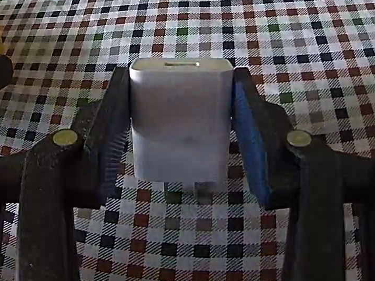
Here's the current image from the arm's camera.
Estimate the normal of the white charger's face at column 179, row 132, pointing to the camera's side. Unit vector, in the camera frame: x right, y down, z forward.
[-0.02, 0.57, -0.82]

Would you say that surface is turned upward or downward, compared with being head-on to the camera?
downward

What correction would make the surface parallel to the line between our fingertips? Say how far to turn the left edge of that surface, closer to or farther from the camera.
turn it closer to the camera by 3°

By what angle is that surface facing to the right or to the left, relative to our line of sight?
to the left by 3°

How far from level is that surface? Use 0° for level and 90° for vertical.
57°

